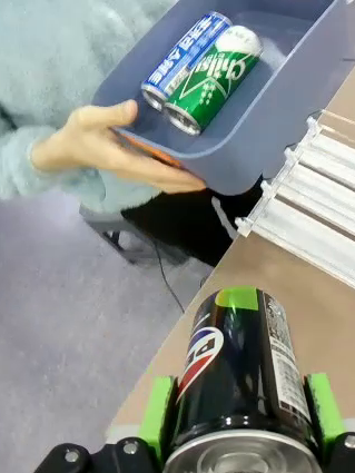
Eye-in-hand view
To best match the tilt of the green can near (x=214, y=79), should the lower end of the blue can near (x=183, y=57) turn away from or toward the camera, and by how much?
Turn it 1° away from the camera
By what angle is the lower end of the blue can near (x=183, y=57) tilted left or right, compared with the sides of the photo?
40° left
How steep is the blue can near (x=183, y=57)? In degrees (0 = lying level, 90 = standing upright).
3°
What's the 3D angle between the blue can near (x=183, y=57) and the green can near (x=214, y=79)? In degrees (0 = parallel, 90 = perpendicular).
1°
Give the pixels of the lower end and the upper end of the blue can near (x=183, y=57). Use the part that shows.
(x=147, y=103) and (x=221, y=13)
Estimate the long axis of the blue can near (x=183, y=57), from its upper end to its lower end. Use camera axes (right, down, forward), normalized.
x=-0.54, y=0.84, z=-0.03
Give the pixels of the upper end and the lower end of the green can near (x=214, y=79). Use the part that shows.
(x=252, y=31) and (x=178, y=128)
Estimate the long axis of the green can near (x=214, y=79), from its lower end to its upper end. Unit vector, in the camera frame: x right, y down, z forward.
x=0.54, y=-0.84, z=0.01
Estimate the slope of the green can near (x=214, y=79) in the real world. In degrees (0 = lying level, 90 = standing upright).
4°
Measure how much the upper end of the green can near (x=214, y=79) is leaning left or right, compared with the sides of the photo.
37° right
